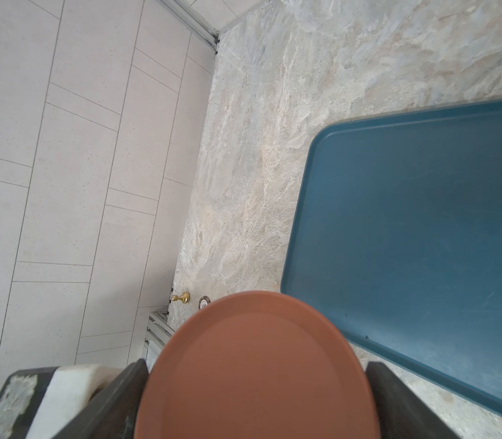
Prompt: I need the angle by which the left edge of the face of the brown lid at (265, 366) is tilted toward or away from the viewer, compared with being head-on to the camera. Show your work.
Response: Normal (right, down, forward): (-0.17, -0.48, -0.86)
Result: 7° away.

